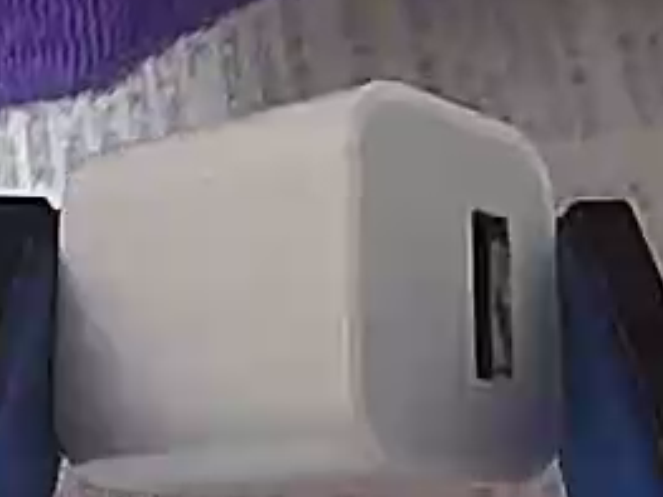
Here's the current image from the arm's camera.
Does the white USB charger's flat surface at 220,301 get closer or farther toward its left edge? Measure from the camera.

Farther

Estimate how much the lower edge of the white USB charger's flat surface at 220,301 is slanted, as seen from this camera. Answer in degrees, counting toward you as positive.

6

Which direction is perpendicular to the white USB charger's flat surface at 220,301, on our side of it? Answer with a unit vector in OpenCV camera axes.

[-0.55, -0.11, -0.83]

